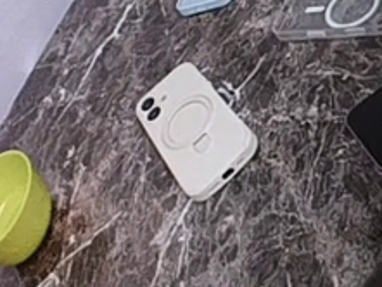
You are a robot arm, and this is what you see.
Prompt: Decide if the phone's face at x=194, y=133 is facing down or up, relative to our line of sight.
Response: up

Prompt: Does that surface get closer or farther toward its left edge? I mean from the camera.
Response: farther

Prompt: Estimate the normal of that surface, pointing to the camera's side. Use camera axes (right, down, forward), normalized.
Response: [-0.58, -0.53, -0.62]

